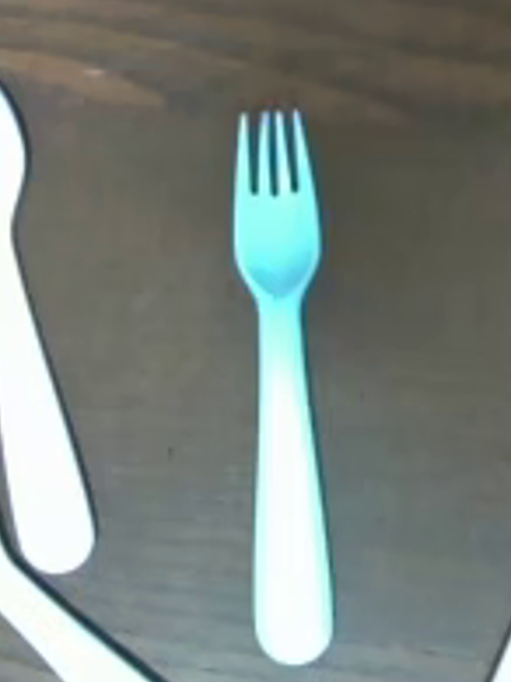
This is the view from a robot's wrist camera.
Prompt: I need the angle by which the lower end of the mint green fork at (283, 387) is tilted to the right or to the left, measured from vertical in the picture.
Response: 3 degrees to the right.

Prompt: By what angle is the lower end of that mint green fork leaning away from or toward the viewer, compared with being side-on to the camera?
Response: 5 degrees toward the viewer.

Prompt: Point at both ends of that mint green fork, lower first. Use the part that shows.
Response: (296, 663) and (270, 113)

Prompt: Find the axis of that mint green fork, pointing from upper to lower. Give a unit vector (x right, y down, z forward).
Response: x=0.04, y=0.99, z=-0.13

